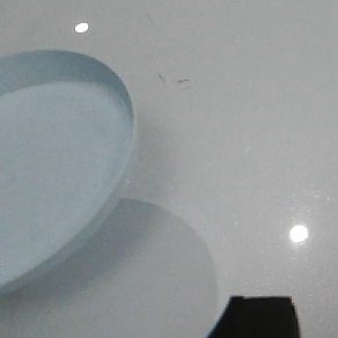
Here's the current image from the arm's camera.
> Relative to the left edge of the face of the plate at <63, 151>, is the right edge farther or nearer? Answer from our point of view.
Nearer.
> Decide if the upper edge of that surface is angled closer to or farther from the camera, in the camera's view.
Farther from the camera.
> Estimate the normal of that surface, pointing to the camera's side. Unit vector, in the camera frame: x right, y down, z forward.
x=-0.49, y=-0.37, z=-0.79
